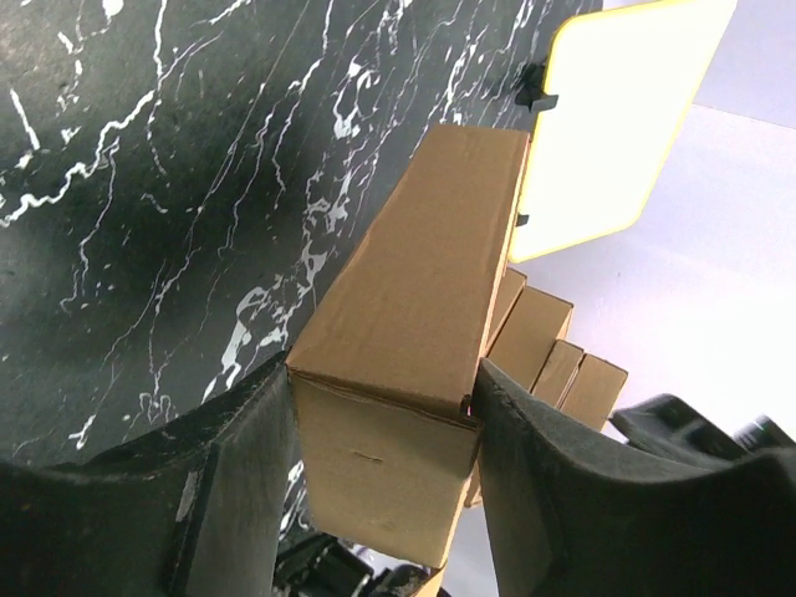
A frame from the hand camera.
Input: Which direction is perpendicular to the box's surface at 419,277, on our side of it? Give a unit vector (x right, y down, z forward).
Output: [0.02, -0.74, -0.67]
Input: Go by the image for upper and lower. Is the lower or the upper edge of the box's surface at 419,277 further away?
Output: Upper
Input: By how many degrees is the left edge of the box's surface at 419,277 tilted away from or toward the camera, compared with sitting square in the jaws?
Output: Toward by 1°
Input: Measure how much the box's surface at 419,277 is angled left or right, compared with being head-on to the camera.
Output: Right by 5°
